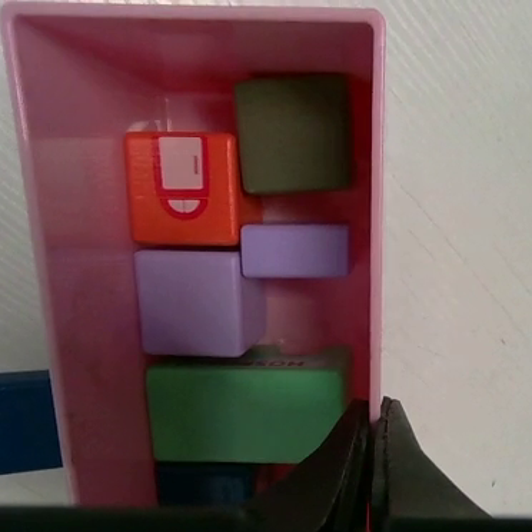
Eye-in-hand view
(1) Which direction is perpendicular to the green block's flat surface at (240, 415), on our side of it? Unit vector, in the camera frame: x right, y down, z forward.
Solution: x=-0.17, y=0.10, z=-0.98
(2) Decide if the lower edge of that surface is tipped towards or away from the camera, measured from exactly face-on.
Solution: away from the camera
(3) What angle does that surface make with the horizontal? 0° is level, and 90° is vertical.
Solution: 19 deg
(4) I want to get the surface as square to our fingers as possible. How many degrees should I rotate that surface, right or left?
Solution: turn it 5 deg left
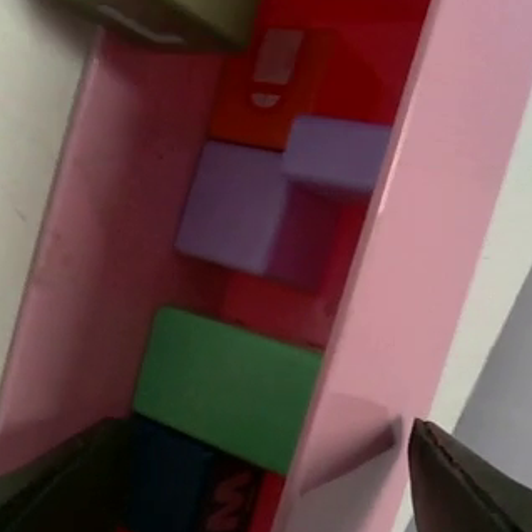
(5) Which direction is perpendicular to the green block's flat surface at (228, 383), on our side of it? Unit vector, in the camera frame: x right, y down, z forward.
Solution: x=-0.45, y=-0.12, z=-0.88
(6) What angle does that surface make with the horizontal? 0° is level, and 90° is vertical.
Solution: 84 deg
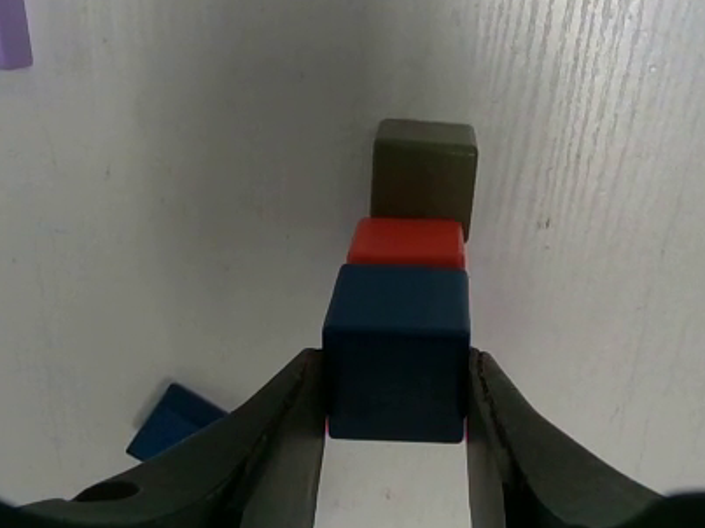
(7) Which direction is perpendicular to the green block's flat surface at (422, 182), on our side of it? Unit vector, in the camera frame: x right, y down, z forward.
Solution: x=-0.14, y=0.36, z=-0.92
